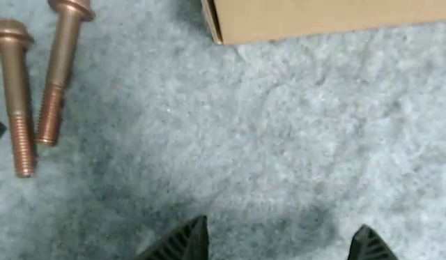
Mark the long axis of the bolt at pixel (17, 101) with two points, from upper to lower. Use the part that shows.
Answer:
(11, 19) and (25, 177)
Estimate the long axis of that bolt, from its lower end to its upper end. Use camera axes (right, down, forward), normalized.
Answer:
[-0.15, -0.97, 0.19]
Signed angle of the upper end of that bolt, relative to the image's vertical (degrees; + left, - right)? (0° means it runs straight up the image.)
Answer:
5
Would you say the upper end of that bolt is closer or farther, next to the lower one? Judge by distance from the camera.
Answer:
farther
